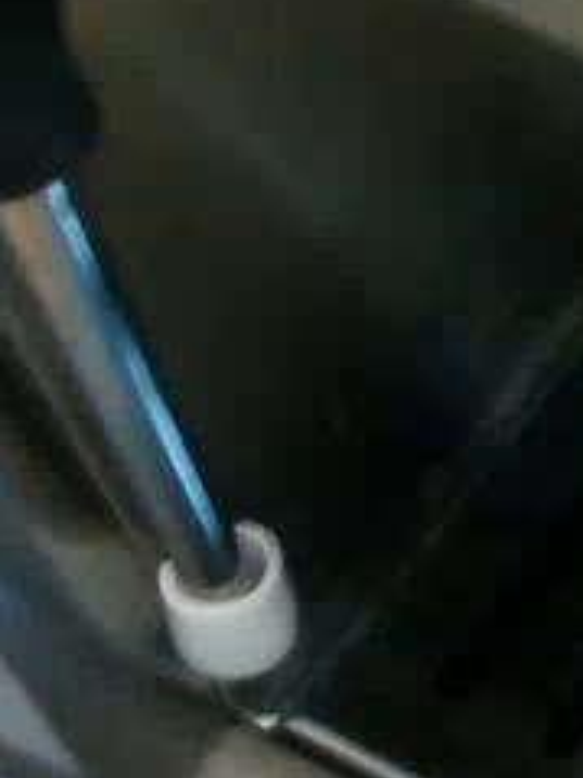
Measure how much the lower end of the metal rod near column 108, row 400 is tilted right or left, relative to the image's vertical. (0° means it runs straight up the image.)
Right by 26°
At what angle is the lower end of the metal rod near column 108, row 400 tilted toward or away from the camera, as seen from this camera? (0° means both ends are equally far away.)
Away from the camera by 56°
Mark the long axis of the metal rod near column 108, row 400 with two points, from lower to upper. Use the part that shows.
column 204, row 593 and column 8, row 197
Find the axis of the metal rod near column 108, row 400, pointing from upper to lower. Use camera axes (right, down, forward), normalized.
[0.16, 0.53, 0.83]
